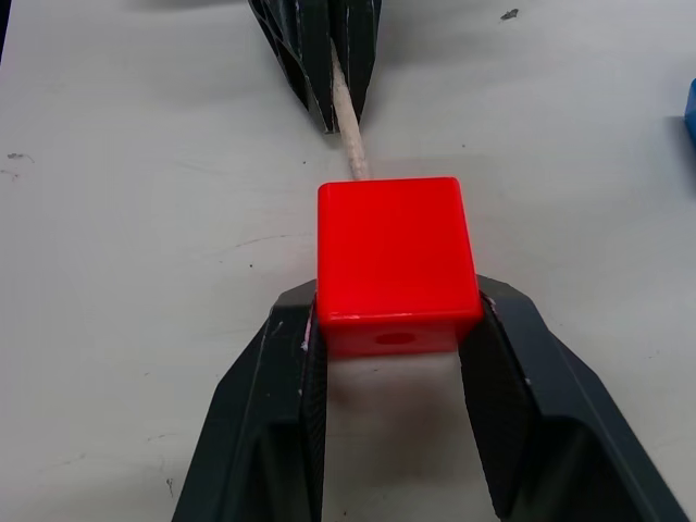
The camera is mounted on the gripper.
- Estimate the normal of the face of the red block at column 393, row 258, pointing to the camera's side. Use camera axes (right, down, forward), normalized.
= [-0.04, -0.42, -0.91]
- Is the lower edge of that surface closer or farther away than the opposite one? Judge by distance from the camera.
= Closer
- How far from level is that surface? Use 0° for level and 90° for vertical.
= 2 degrees
